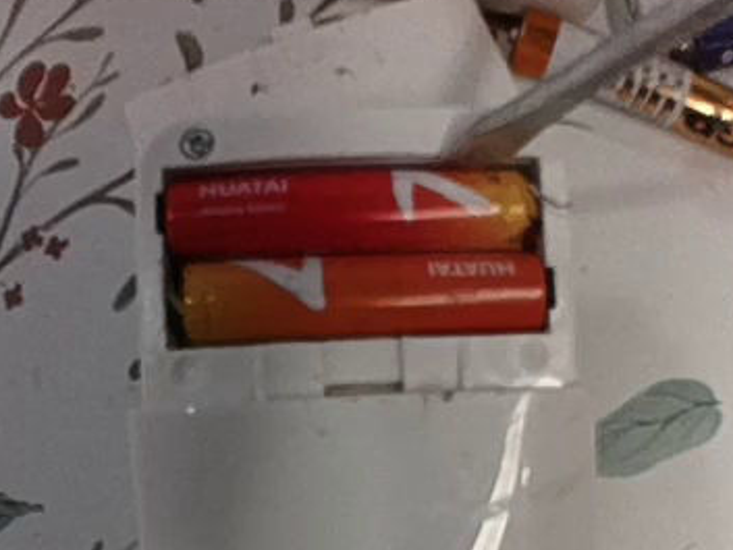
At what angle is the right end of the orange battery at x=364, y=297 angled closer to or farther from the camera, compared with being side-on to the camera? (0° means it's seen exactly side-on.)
Farther by 4 degrees.
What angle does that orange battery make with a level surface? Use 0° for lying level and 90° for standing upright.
5 degrees.
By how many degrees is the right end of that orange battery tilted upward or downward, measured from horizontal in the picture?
Up by 2 degrees.
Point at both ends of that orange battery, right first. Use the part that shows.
x=547, y=293 and x=181, y=308
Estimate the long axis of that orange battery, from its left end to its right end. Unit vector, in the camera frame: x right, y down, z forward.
(1.00, -0.04, 0.07)
